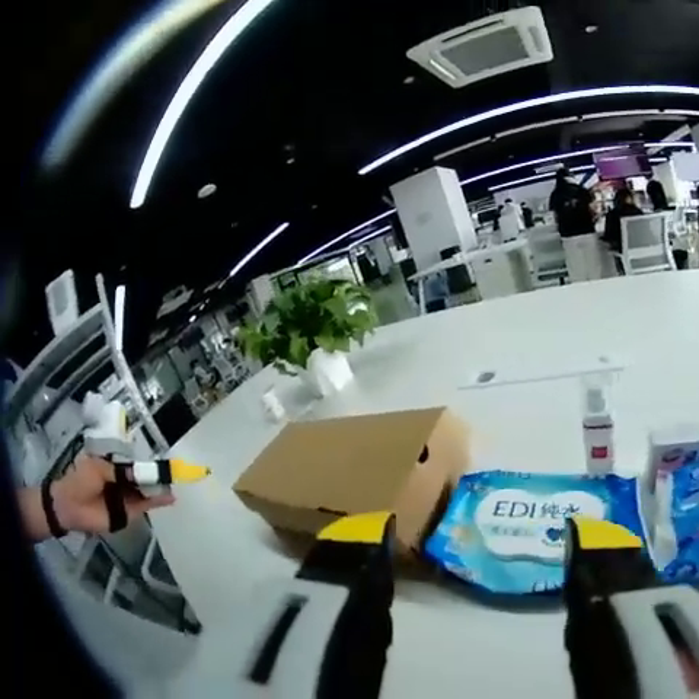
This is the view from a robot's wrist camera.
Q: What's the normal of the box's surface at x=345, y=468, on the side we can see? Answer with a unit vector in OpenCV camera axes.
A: x=-0.45, y=-0.86, z=-0.25
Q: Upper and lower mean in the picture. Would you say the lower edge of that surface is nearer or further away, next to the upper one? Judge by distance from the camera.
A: Nearer
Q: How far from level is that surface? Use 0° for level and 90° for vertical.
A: 3°
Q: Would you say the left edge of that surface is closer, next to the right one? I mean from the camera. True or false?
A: False
